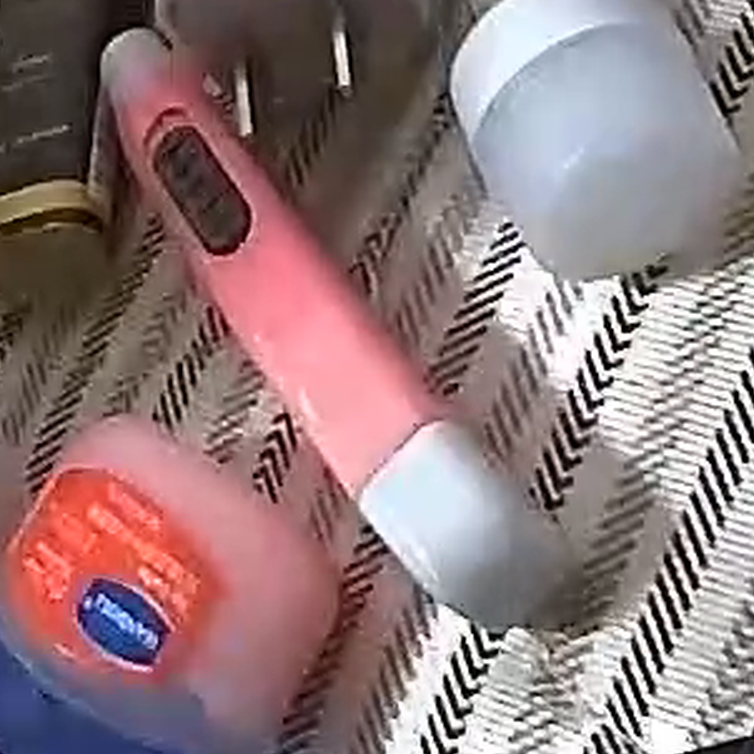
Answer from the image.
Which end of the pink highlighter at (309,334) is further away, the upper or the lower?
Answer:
upper
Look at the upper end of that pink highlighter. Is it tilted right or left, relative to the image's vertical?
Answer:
left
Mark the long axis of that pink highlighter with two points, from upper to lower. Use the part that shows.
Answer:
(110,38) and (531,615)
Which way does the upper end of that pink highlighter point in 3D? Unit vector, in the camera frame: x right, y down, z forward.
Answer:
(-0.51, -0.63, 0.59)
